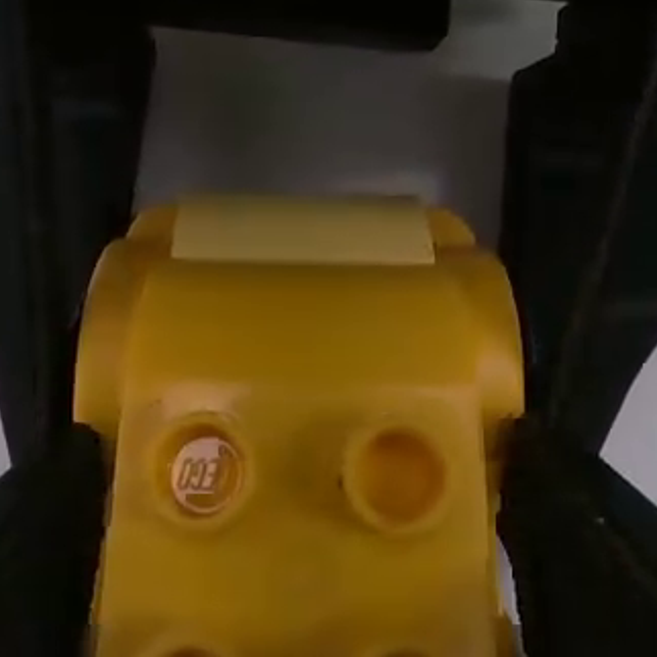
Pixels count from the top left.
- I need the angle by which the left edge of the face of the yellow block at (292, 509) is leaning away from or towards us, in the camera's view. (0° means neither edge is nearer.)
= 0°
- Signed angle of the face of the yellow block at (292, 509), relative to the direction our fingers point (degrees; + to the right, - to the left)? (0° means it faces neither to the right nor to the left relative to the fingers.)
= 1
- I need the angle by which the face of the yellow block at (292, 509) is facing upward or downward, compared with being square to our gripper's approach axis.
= upward by 35°
